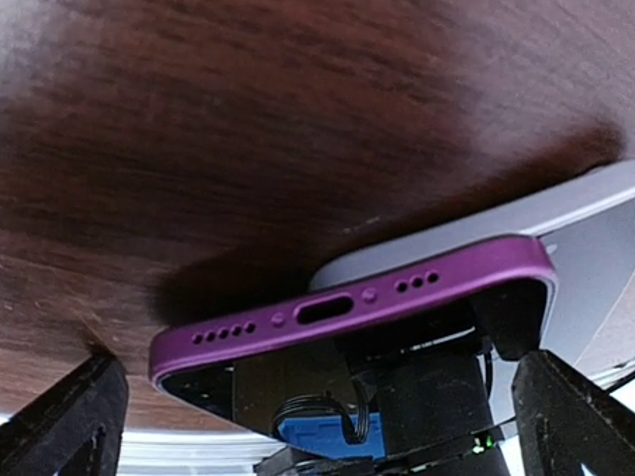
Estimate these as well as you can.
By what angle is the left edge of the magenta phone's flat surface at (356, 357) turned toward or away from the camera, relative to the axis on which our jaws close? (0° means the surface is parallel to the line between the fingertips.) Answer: 5 deg toward
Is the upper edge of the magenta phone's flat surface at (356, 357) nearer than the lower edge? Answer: yes
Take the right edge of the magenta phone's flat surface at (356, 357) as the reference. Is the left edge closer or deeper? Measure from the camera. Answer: closer
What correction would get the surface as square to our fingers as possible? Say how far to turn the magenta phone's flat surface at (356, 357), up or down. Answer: turn it 13 deg up
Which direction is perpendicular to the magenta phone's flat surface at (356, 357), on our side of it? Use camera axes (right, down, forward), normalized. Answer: x=0.10, y=0.75, z=-0.66
